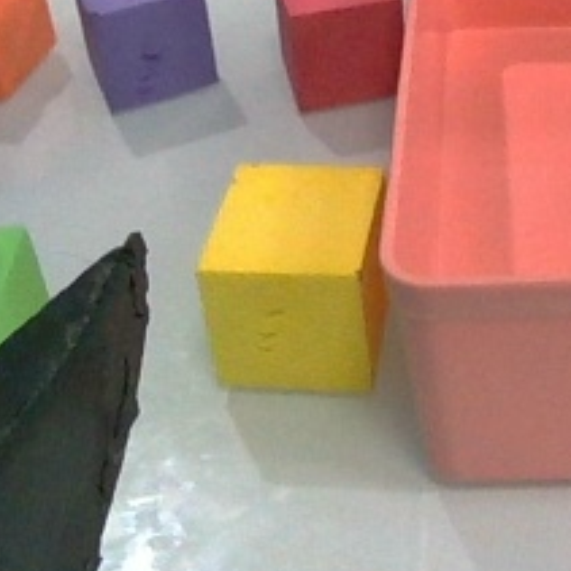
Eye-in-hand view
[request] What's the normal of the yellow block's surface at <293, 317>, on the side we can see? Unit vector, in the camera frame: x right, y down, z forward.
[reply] x=-0.22, y=0.69, z=-0.69
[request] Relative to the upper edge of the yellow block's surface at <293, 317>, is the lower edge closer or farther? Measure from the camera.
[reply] farther
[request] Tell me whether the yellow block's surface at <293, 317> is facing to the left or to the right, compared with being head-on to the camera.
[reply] left
